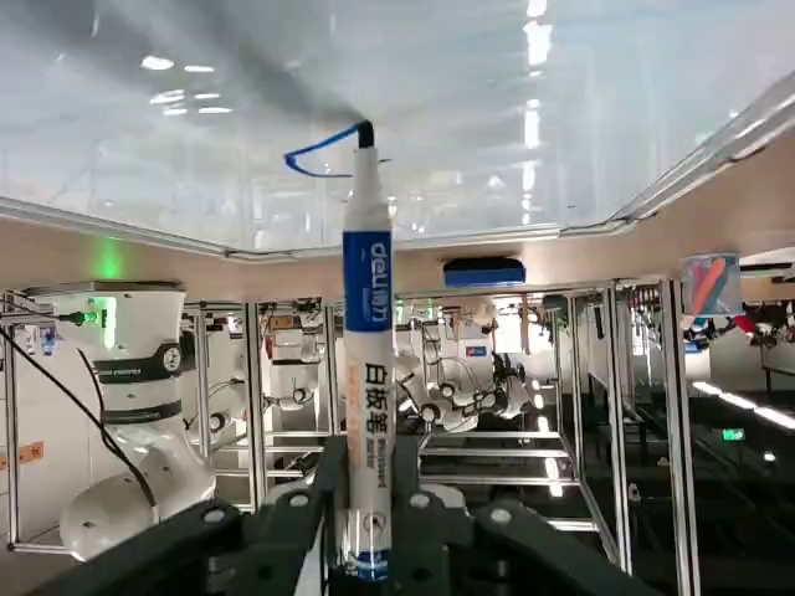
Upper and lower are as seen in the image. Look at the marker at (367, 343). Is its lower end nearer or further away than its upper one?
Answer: Further away
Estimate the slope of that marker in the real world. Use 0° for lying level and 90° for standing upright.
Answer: 83 degrees
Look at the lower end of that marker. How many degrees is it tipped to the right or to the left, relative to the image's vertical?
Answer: 0 degrees
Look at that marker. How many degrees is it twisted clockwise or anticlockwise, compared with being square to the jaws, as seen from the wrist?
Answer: 0 degrees
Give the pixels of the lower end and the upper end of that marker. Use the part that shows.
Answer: (370, 580) and (366, 122)
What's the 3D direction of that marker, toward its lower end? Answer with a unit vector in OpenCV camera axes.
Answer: [0.00, 1.00, 0.09]
